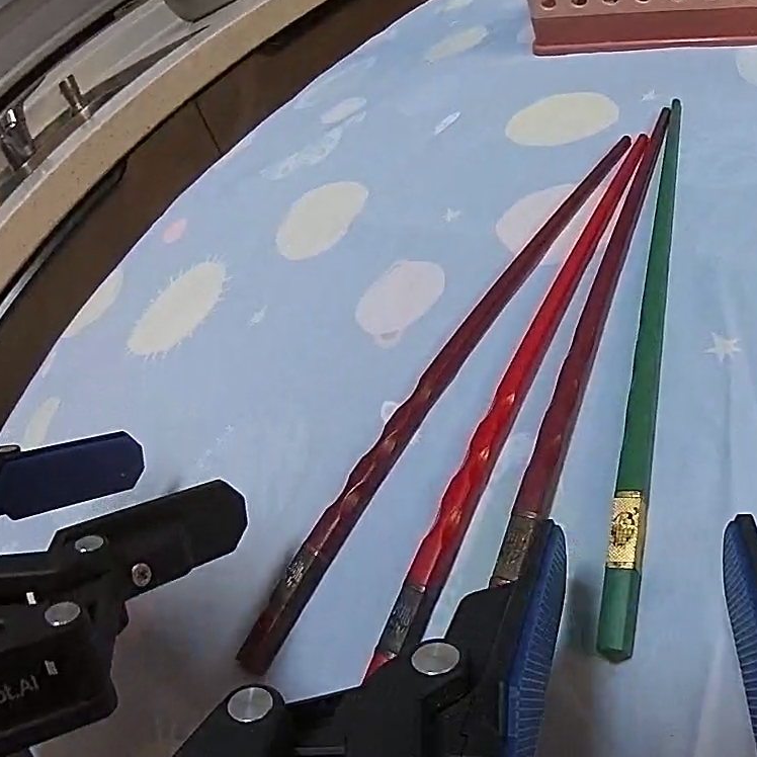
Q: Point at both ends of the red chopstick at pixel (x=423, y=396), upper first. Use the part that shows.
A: (x=630, y=138) and (x=247, y=670)
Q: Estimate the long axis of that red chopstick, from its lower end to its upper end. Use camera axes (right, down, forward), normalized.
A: (0.59, -0.74, 0.31)
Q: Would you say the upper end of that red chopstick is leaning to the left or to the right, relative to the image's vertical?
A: To the right
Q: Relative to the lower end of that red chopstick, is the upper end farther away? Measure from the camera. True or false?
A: True
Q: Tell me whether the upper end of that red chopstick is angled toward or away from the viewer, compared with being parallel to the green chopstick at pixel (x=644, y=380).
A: Toward the viewer
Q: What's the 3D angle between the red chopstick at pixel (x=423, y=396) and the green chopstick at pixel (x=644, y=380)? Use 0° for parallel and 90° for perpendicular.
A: 19°
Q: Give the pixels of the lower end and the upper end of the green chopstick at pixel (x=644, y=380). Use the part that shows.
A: (x=612, y=661) and (x=677, y=99)
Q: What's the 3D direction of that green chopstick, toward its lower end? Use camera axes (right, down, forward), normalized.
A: (-0.34, 0.78, -0.53)
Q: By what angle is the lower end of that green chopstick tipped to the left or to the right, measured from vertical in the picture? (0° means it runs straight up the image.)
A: To the left by 7°
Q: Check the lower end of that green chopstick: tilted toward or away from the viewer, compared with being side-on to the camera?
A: Toward the viewer
